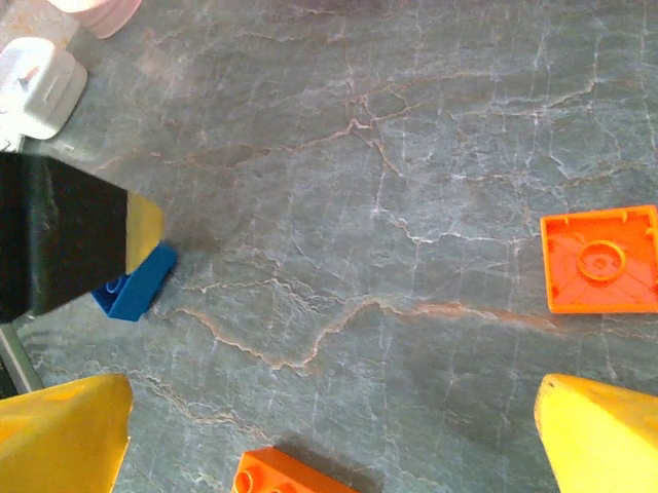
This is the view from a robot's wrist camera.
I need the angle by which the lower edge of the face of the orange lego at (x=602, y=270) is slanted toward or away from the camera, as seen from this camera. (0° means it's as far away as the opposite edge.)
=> 10 degrees toward.
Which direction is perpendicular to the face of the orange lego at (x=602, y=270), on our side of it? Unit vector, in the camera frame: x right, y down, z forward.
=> [-0.45, -0.22, -0.87]
